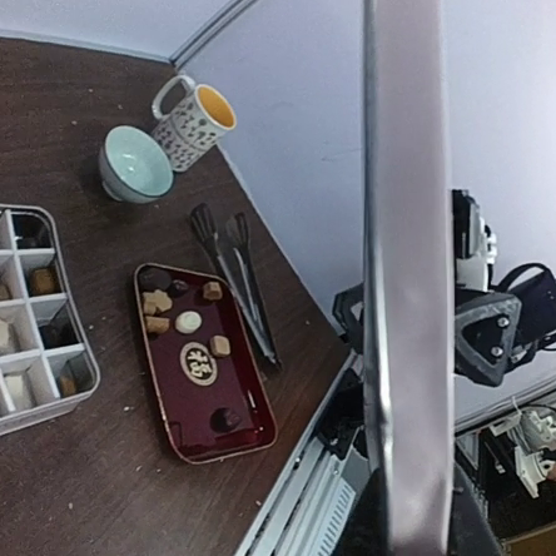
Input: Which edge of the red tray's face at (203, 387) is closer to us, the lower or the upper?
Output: lower
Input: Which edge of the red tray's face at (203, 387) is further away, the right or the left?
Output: right
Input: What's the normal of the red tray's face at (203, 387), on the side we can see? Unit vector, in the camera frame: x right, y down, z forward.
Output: x=0.71, y=-0.47, z=-0.53
